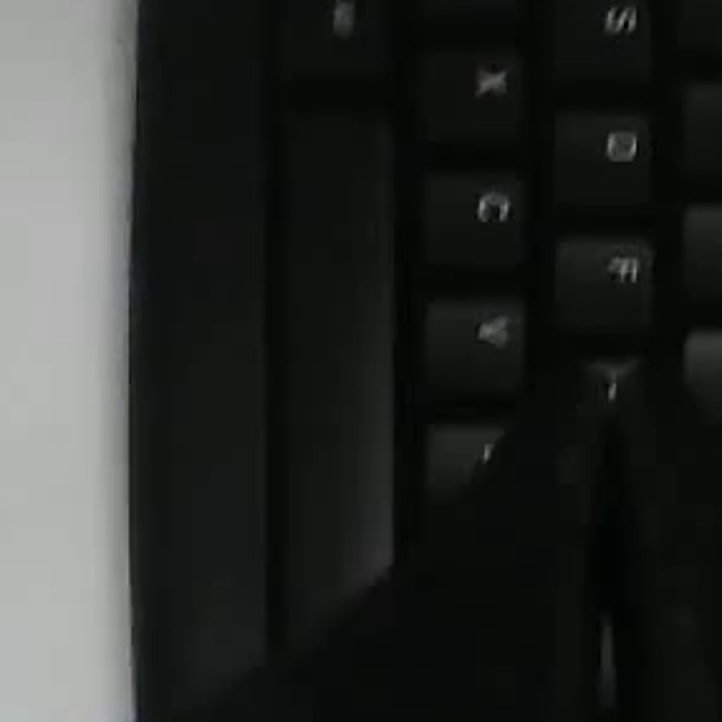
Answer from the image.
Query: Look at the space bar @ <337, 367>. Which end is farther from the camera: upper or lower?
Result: The lower end.
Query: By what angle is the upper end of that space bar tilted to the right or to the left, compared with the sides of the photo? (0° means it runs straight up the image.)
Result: 1 deg to the right.
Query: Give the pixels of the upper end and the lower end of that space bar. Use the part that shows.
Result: <339, 113> and <333, 640>
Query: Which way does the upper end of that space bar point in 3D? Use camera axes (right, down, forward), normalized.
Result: x=-0.01, y=-0.99, z=-0.14
